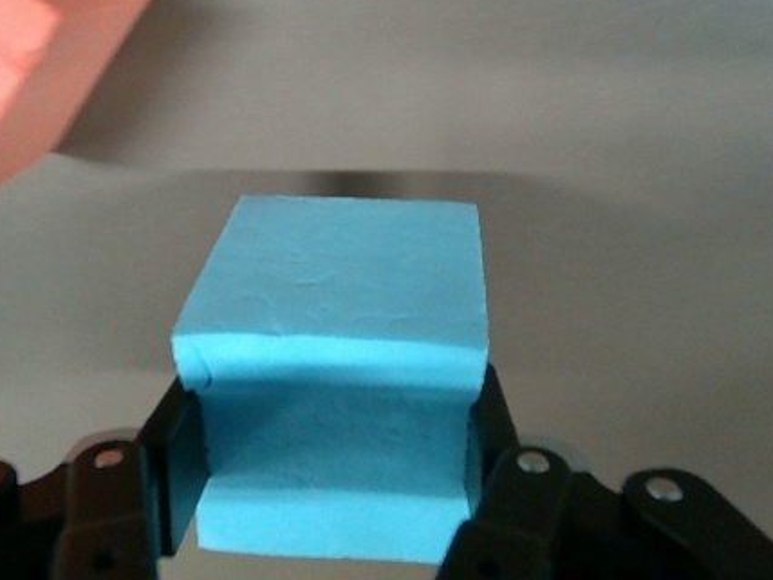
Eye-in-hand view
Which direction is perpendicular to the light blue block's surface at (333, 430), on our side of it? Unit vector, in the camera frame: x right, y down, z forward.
x=-0.05, y=0.51, z=-0.86
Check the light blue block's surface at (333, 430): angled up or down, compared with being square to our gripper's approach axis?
down
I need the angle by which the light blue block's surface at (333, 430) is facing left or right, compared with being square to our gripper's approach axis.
3 deg left
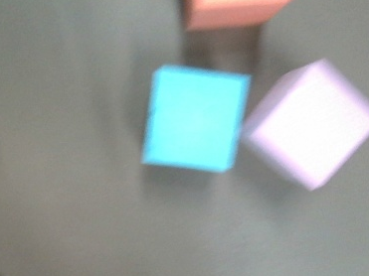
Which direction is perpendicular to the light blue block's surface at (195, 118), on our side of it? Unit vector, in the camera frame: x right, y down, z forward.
x=0.11, y=0.03, z=-0.99
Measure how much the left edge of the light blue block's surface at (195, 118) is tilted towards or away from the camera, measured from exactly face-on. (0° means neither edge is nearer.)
8 deg towards
